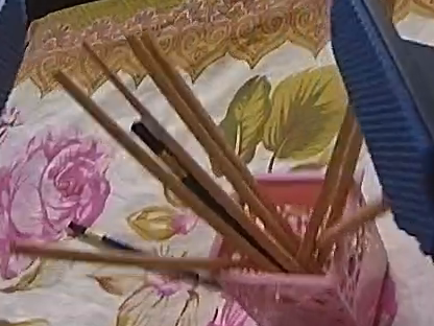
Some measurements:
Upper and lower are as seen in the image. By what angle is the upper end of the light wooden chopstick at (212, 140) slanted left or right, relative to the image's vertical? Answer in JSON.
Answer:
{"direction": "left", "degrees": 36}
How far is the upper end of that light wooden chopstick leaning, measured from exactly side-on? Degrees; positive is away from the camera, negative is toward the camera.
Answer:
-2
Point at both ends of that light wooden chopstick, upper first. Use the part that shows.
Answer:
(136, 32) and (291, 244)
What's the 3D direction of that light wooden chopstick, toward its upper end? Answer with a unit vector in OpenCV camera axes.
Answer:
(-0.57, -0.82, -0.07)
